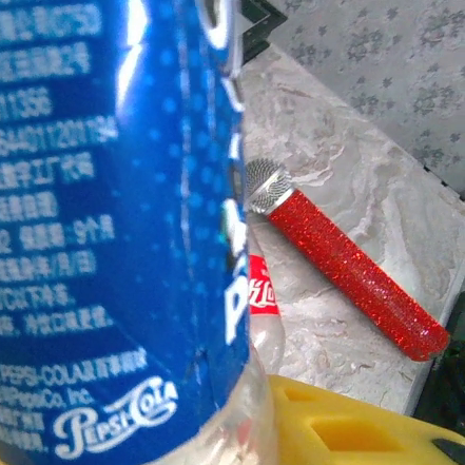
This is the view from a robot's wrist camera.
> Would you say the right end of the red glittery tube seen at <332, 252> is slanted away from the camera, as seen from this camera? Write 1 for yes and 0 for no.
1
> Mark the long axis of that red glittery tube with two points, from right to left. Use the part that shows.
<435, 355> and <245, 166>
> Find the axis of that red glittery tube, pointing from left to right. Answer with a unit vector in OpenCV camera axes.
[0.69, 0.72, 0.08]
